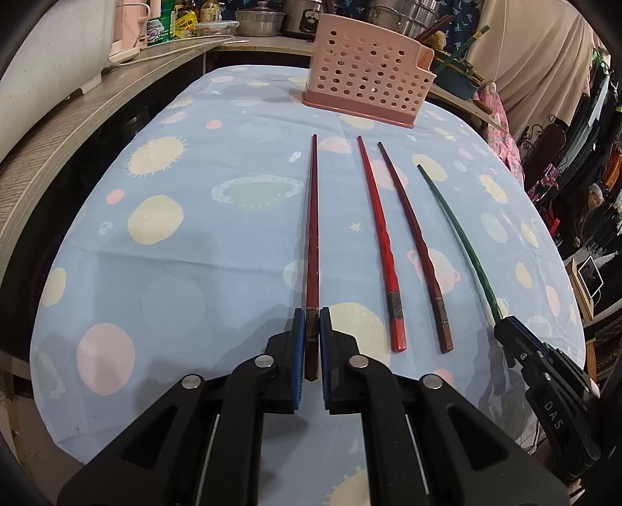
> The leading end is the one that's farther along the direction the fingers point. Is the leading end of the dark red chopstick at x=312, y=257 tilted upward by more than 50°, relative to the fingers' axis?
No
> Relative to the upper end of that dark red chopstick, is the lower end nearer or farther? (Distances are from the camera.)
Nearer
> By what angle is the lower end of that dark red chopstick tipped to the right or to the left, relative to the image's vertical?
1° left
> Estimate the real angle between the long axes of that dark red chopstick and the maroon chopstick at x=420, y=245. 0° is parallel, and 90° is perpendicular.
4°
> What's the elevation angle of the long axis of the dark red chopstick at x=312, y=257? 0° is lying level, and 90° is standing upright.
3°
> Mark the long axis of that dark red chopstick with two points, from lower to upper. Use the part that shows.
x=311, y=380 and x=314, y=134
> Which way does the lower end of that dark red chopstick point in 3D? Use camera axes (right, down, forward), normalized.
x=-0.02, y=0.81, z=-0.59
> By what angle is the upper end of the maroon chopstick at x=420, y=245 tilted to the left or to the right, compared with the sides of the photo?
18° left
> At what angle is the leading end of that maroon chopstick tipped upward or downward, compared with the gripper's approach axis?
42° up
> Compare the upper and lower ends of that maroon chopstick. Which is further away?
Upper
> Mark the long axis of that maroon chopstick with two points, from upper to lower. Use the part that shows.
x=378, y=142 and x=447, y=352
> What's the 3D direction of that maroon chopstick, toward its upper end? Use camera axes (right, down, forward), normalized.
x=-0.04, y=-0.84, z=0.54
